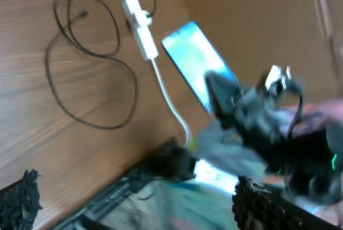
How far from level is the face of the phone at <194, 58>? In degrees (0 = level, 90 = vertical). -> 44°.
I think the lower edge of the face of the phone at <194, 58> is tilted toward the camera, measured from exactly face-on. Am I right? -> Yes.
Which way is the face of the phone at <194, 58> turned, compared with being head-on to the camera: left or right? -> Right.
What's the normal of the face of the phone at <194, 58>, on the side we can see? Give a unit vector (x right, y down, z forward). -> (0.09, -0.11, -0.99)
